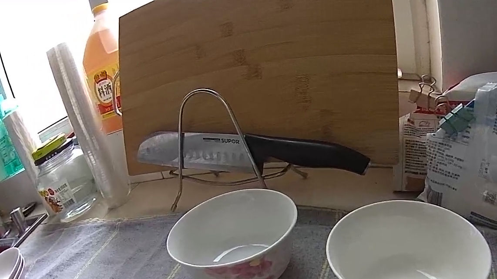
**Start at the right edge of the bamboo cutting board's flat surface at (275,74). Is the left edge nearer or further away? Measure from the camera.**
further away

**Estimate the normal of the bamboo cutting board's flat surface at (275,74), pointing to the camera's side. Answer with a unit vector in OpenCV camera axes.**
(-0.42, 0.03, -0.91)

